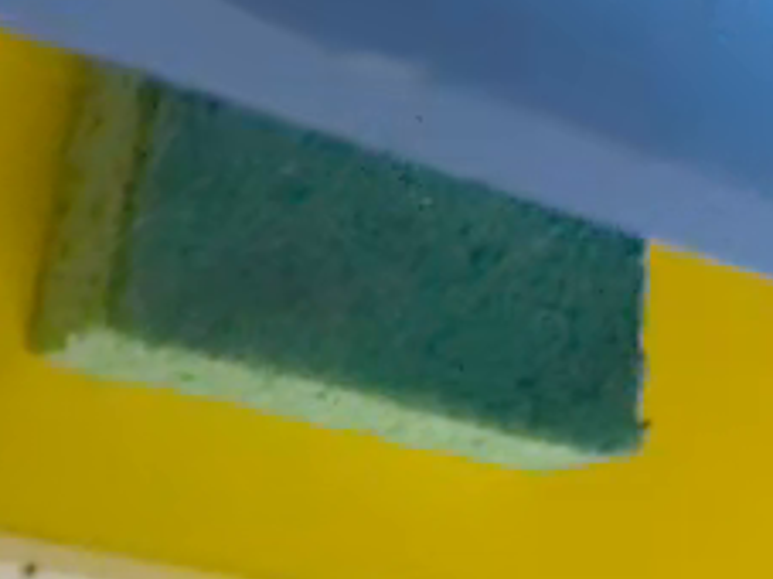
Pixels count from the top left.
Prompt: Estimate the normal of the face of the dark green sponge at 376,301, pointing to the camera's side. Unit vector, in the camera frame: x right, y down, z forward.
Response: x=0.55, y=-0.09, z=-0.83

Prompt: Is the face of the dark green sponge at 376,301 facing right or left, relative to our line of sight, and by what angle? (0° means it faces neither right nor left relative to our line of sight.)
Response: 33° right.

